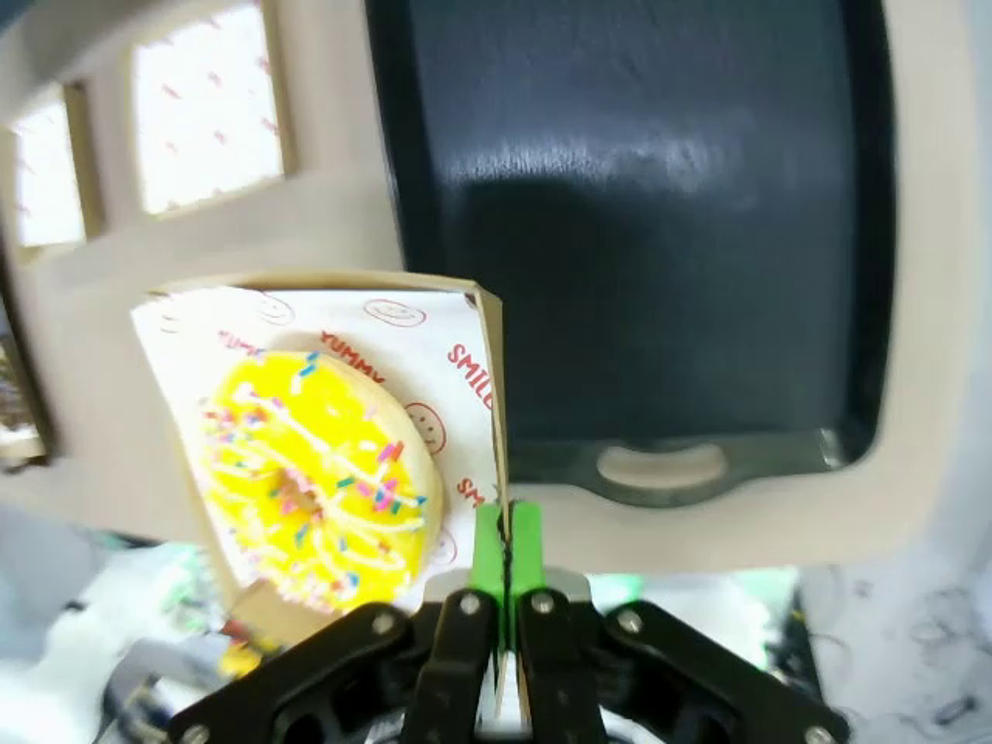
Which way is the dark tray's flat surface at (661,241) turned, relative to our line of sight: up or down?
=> Down.
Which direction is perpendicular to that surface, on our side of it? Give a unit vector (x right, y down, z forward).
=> [-0.19, 0.39, -0.90]
